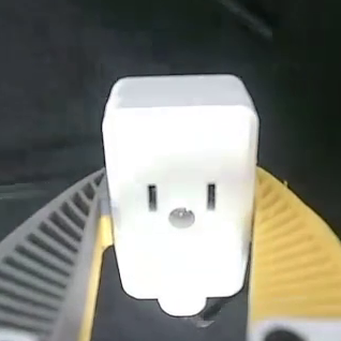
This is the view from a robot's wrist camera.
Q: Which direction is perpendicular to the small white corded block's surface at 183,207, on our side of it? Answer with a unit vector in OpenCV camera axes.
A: [-0.01, 0.54, -0.84]
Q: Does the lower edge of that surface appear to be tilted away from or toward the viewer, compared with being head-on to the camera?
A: Away from the viewer
